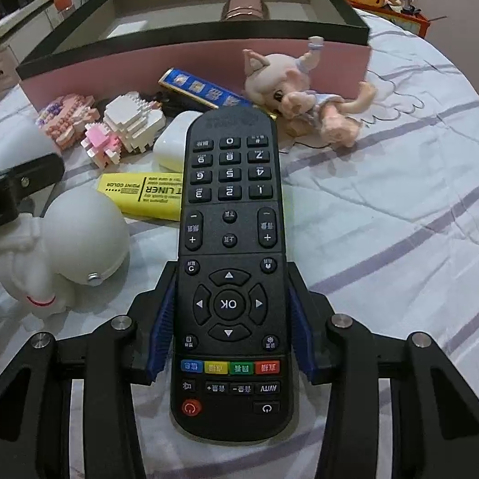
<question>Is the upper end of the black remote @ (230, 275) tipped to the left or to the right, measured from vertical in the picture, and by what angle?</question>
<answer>0°</answer>
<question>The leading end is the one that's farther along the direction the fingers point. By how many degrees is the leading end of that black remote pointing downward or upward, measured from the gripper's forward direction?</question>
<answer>48° upward</answer>
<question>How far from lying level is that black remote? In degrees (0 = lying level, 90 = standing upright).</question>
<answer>5°</answer>
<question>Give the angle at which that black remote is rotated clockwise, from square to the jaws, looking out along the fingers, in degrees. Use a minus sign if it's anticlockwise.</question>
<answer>0</answer>
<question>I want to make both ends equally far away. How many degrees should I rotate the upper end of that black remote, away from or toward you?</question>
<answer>turn it 17° toward me</answer>
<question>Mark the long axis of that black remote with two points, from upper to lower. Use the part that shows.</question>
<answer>(229, 107) and (230, 441)</answer>
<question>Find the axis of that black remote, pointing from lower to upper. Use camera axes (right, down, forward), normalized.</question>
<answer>(-0.01, -0.95, 0.32)</answer>
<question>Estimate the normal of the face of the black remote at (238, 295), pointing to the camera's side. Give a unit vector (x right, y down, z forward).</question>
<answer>(-0.05, -0.32, -0.95)</answer>
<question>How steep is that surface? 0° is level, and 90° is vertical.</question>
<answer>5°</answer>
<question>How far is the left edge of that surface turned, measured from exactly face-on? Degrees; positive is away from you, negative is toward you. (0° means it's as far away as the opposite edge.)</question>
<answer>3</answer>
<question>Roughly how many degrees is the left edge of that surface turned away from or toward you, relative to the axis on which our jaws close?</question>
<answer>5° away from me</answer>
